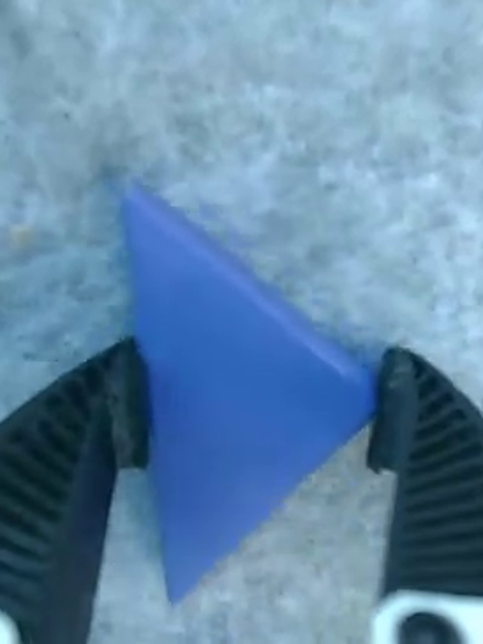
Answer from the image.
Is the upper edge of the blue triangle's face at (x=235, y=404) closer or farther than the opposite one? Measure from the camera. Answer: closer
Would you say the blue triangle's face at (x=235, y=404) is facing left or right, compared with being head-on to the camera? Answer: left
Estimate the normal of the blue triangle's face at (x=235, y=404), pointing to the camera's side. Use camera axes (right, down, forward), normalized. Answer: x=-0.17, y=0.39, z=-0.90
